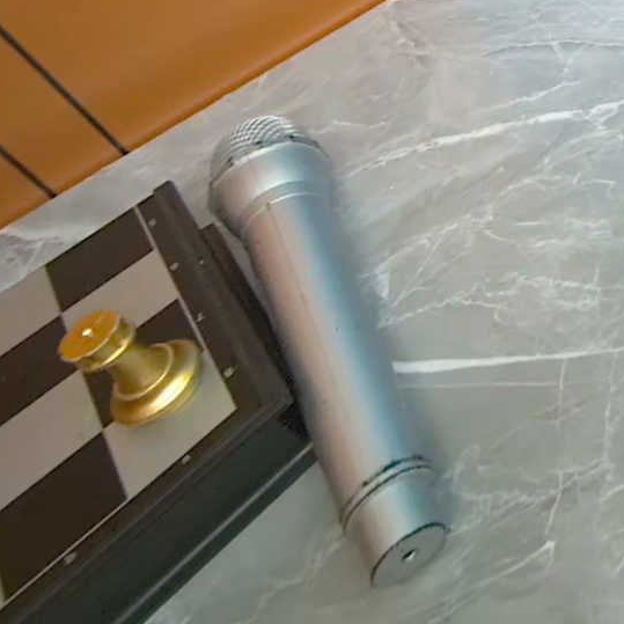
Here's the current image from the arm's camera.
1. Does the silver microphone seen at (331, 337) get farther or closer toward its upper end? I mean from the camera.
farther
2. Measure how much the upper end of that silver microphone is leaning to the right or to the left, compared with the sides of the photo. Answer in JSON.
{"direction": "left", "degrees": 19}
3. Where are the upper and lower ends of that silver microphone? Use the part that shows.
(254, 117) and (414, 574)
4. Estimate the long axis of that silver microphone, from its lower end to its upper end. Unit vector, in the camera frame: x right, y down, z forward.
x=-0.30, y=-0.71, z=0.63
